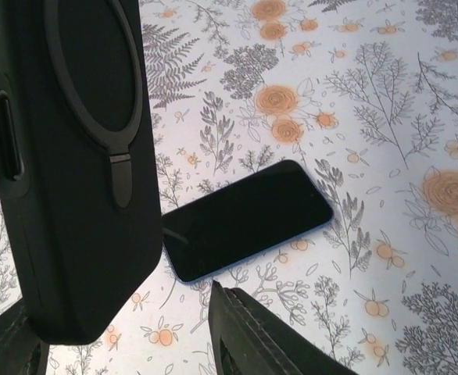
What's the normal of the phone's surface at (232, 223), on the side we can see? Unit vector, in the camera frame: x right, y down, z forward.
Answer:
[-0.04, -0.45, -0.89]
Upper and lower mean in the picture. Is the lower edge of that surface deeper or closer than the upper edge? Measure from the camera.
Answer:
closer
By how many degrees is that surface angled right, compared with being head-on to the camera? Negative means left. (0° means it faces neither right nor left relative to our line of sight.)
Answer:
-2
